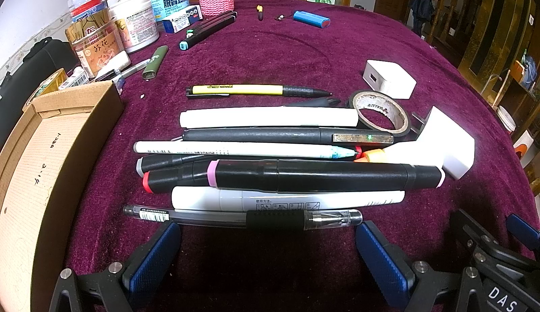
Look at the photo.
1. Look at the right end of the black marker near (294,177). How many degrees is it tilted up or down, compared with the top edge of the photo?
1° down
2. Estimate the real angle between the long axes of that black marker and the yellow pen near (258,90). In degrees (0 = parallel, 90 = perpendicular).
4°
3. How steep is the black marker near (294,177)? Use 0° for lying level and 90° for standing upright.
3°
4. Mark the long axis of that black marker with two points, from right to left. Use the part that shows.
(443,177) and (143,171)
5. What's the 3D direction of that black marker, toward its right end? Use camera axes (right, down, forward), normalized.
x=1.00, y=0.02, z=-0.08
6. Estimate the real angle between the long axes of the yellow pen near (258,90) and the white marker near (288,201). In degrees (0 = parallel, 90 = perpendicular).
2°
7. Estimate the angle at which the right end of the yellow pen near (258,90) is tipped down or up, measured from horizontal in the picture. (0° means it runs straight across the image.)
1° down
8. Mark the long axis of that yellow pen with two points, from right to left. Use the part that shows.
(331,94) and (186,91)
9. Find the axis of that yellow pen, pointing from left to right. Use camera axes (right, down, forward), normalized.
x=1.00, y=0.03, z=-0.01
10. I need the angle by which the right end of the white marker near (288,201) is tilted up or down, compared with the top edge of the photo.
0°
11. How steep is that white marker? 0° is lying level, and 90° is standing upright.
1°
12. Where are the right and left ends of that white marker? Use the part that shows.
(405,196) and (171,197)
